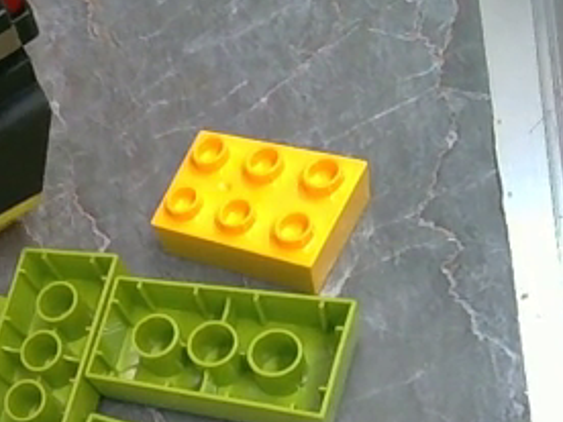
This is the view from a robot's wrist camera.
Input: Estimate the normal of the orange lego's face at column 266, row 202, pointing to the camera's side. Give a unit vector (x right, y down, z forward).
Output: [-0.16, -0.47, -0.87]
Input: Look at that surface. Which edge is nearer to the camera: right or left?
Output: The right edge
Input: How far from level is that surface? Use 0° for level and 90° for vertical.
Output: 2 deg
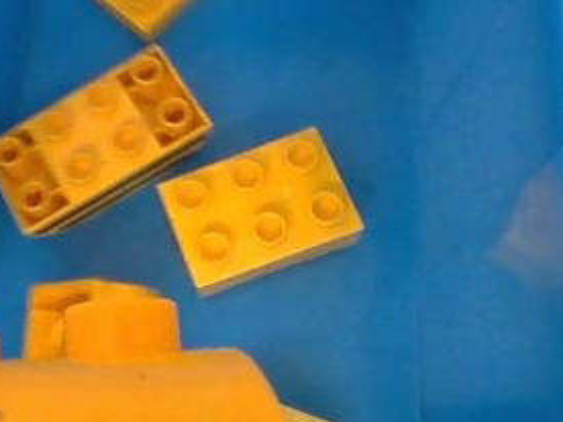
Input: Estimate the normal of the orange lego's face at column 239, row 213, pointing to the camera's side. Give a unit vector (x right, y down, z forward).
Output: [0.03, -0.23, -0.97]
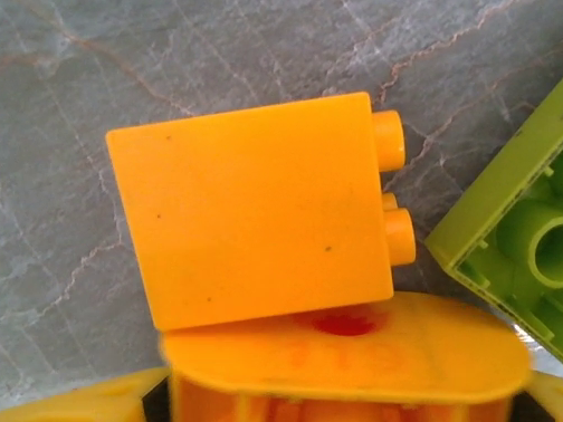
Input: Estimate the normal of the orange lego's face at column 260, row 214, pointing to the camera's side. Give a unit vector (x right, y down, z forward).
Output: [-0.12, 0.18, -0.98]
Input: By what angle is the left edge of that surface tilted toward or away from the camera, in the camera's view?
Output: 9 deg away from the camera
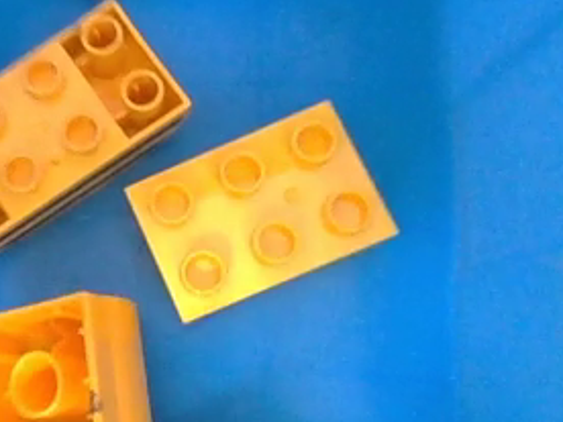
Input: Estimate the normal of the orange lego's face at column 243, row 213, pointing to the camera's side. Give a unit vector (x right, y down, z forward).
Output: [0.12, -0.16, -0.98]
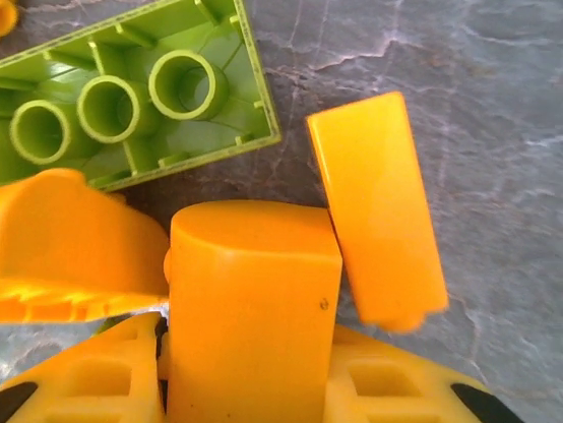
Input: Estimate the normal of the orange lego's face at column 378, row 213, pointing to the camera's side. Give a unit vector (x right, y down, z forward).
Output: [-0.05, 0.19, -0.98]
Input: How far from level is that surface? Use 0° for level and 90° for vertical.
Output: 2 deg
